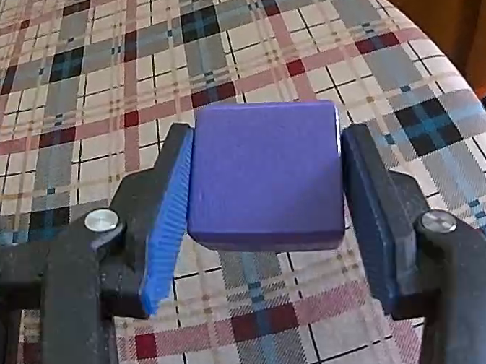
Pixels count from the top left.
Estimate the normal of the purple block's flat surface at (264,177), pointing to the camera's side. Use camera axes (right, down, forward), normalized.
(-0.11, -0.32, -0.94)
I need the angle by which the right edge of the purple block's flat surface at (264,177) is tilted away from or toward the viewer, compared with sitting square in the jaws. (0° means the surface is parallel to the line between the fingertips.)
4° toward
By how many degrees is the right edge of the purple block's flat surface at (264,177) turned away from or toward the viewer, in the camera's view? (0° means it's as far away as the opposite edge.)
4° toward
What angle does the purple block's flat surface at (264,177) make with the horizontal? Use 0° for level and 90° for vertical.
12°
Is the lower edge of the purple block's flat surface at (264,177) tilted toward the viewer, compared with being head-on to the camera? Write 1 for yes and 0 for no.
1
